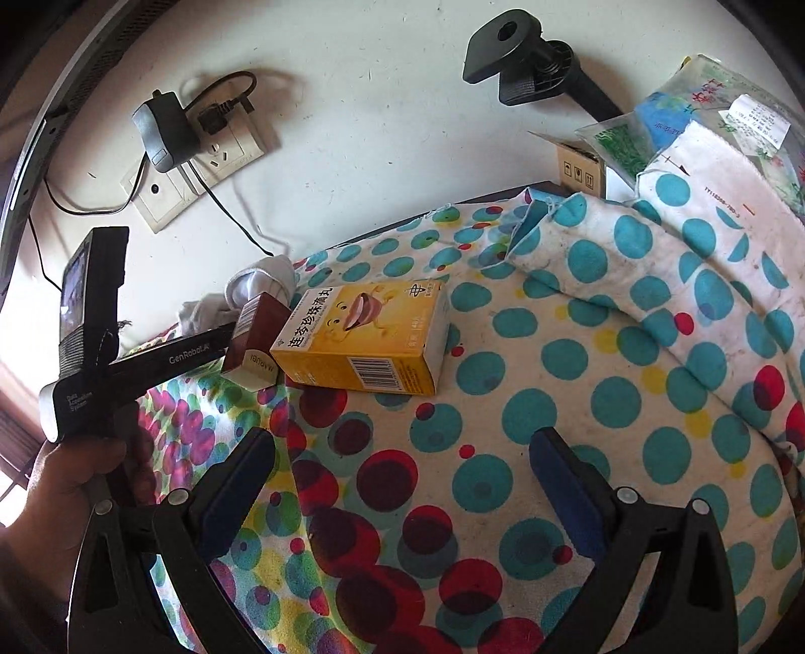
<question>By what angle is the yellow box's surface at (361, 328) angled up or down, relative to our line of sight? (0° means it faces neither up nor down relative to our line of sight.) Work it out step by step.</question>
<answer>Normal (right, down, forward): x=-0.24, y=-0.69, z=-0.68
Result: 47 deg up</answer>
